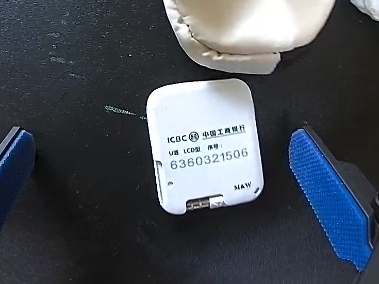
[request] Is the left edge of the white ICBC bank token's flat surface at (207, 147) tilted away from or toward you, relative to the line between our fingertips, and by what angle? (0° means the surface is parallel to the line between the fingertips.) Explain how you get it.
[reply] Normal (right, down, forward): x=0.14, y=0.03, z=-0.99
Line between the fingertips: x=1.00, y=-0.01, z=0.10
Result: toward me by 2 deg
